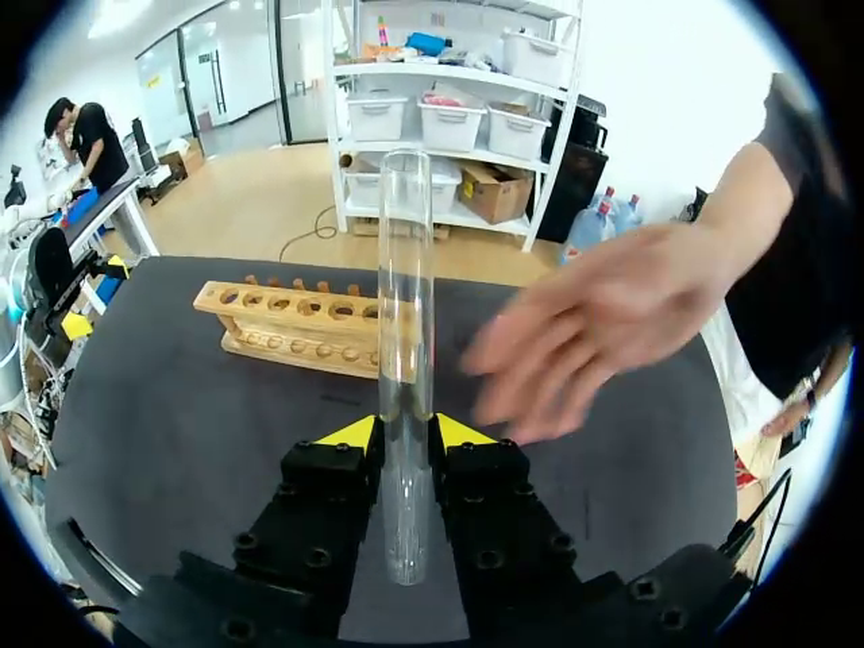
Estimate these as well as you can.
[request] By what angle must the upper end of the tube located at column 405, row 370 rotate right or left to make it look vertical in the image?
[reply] 0°
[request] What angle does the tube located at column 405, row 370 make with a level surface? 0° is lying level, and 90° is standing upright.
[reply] 30°
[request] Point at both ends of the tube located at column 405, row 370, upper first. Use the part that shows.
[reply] column 406, row 150 and column 409, row 585
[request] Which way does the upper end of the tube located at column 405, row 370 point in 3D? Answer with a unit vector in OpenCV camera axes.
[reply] [-0.01, -0.99, 0.11]
